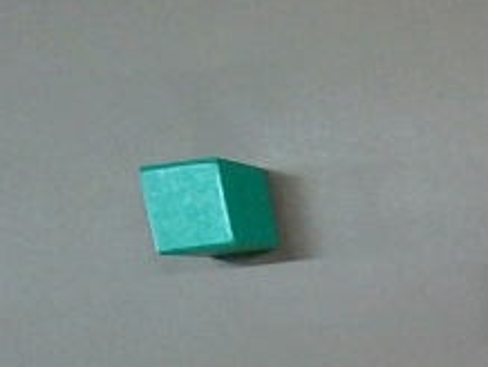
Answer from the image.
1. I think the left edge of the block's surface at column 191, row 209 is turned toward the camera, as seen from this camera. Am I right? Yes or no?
No
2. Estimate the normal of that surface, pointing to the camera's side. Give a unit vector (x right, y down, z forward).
x=-0.52, y=-0.06, z=-0.85
